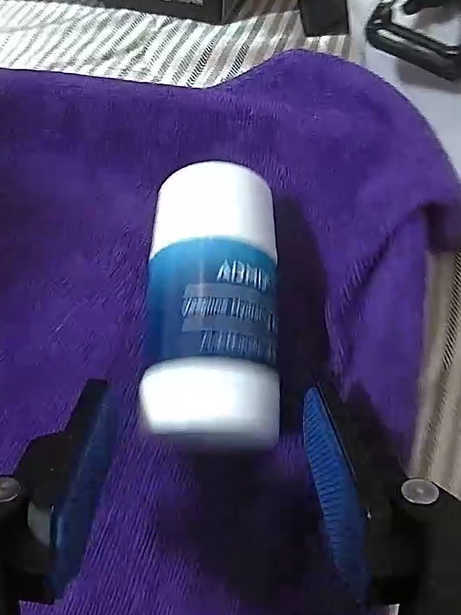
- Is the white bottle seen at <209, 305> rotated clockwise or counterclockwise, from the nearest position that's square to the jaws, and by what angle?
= 1° clockwise
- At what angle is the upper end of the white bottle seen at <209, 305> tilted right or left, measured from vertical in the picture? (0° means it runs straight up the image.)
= 1° right
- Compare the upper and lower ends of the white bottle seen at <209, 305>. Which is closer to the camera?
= Lower
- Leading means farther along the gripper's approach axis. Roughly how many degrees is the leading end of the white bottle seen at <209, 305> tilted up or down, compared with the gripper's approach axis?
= 47° up
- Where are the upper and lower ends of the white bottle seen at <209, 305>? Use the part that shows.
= <212, 161> and <206, 449>
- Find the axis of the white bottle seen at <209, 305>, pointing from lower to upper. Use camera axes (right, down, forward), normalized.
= (0.00, -0.91, 0.40)
